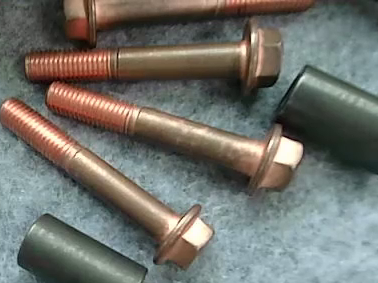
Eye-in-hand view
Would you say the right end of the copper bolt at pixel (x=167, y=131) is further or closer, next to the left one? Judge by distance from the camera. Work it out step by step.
Ends: right (x=296, y=170); left (x=47, y=93)
Axis, left to right (right, down, forward): [0.94, 0.31, -0.10]
Result: closer
